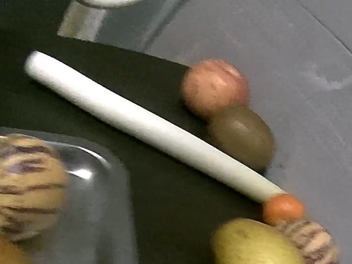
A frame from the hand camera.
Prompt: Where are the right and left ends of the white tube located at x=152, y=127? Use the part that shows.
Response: x=278, y=204 and x=23, y=64

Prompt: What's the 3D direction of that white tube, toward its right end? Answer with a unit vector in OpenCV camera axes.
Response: (0.85, 0.52, 0.01)

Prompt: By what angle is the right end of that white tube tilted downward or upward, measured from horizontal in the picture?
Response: 29° down

